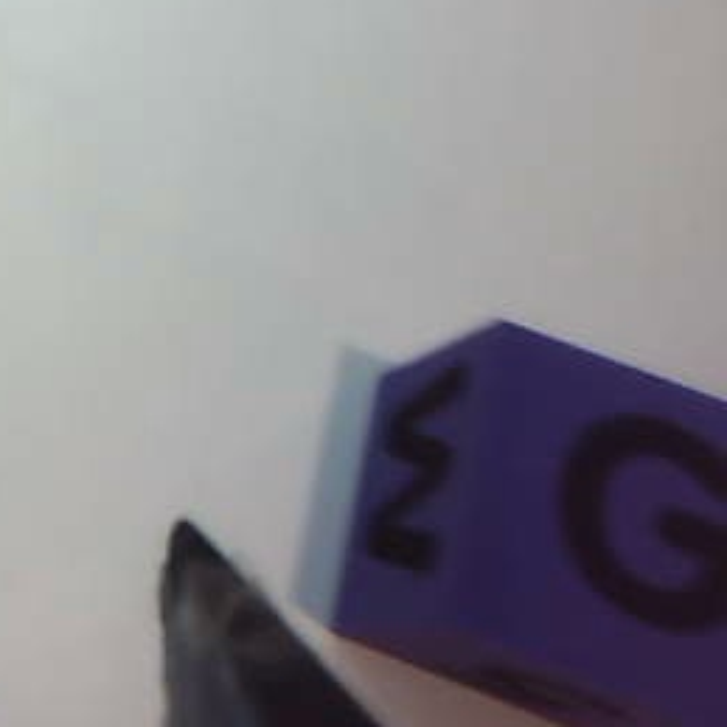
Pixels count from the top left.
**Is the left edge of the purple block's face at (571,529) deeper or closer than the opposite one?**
Closer.

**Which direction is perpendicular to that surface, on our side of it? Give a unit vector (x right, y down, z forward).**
[0.35, -0.21, -0.91]

